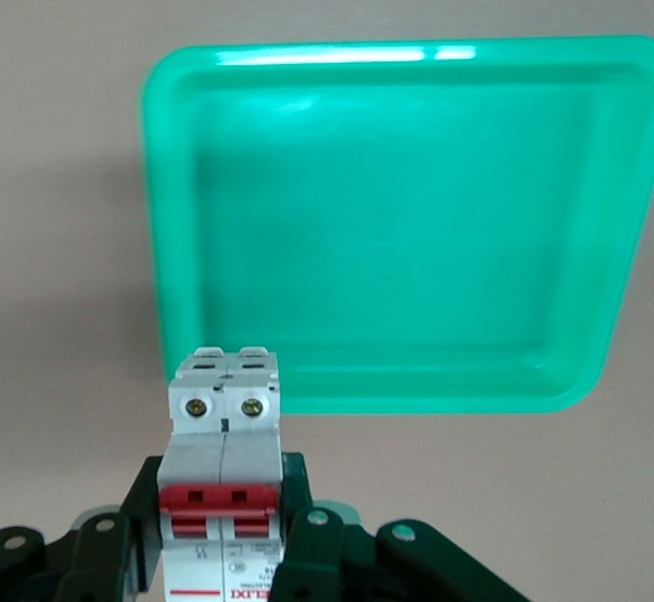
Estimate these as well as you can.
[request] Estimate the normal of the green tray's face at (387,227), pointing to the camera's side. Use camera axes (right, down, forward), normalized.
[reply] (0.10, 0.36, -0.93)
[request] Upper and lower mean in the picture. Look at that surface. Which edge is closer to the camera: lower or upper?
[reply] Upper.
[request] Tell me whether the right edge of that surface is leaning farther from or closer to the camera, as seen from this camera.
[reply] Farther.
